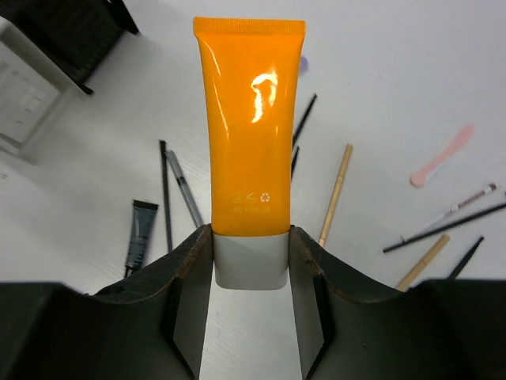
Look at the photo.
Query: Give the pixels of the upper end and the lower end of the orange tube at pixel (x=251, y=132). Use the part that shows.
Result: (x=248, y=16) and (x=254, y=236)
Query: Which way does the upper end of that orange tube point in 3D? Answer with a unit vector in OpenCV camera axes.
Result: (-0.02, -0.98, -0.18)
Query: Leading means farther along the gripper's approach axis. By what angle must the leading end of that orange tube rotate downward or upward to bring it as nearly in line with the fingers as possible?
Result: turn it downward by 51°
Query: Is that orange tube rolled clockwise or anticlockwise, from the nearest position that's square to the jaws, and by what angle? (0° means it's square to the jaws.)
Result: anticlockwise by 1°
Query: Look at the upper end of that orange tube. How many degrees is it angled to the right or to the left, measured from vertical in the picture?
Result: to the left by 1°
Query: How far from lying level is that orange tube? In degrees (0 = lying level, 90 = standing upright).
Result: 23°
